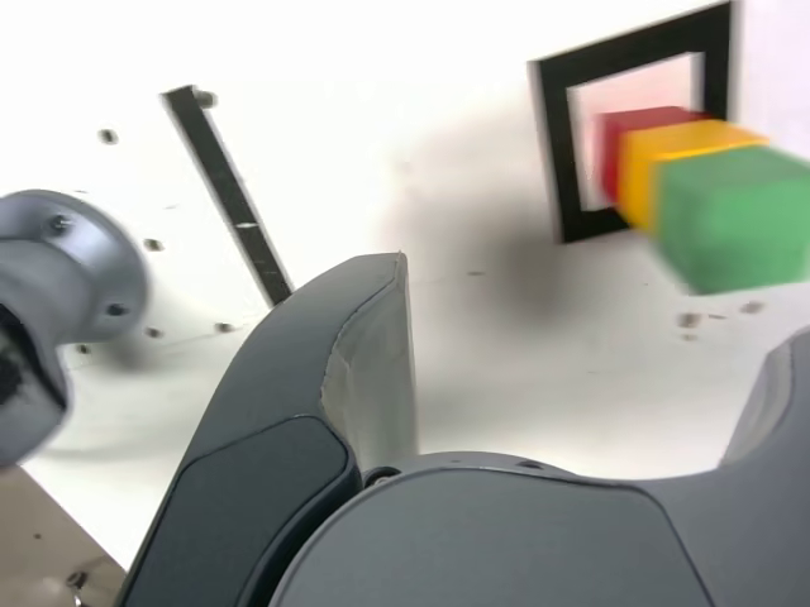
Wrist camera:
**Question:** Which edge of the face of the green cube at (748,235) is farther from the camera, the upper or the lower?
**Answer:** Lower

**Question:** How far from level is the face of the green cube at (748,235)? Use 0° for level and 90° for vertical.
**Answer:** 6 degrees

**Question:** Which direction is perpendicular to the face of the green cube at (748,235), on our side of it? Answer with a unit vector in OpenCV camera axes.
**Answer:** (-0.11, 0.47, -0.87)

